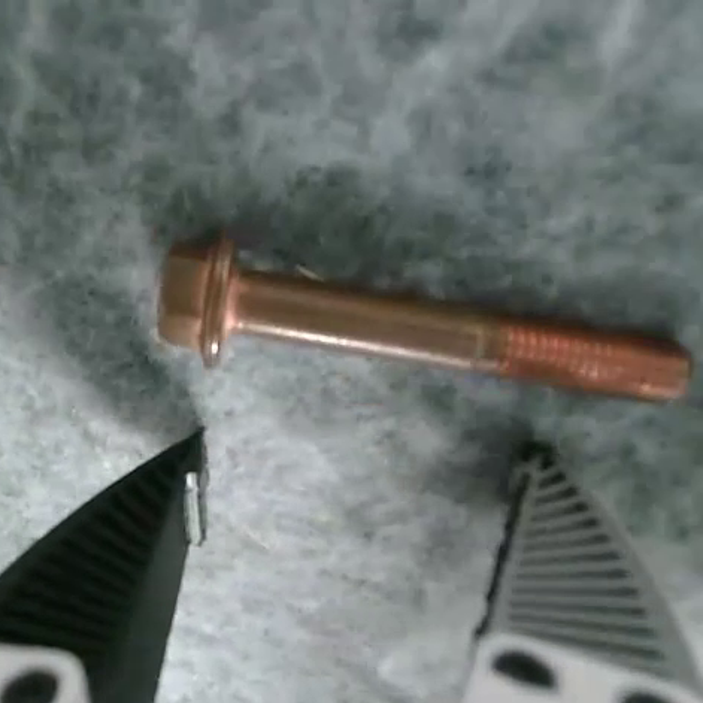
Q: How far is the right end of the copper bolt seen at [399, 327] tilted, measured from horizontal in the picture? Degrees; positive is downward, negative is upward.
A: 10
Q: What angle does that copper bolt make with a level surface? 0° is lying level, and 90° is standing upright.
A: 4°.
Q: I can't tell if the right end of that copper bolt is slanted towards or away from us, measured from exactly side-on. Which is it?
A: Away.
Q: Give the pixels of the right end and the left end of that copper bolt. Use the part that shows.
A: [690, 378] and [158, 285]
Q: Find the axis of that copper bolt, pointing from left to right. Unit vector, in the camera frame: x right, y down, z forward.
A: [0.98, 0.18, 0.13]
